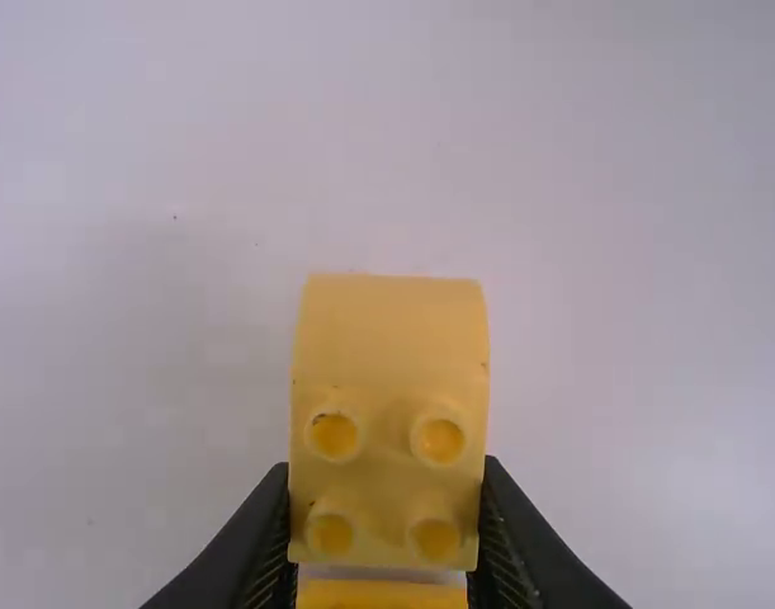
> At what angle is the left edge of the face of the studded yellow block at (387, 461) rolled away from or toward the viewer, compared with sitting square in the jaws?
Toward by 1°.
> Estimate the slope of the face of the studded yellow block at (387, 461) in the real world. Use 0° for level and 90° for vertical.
11°.
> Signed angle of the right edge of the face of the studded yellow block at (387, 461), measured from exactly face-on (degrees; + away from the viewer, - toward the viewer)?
2
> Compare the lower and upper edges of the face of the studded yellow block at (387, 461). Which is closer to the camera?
Upper.
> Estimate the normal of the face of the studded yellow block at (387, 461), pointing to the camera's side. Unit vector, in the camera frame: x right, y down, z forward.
(0.03, 0.10, -0.99)
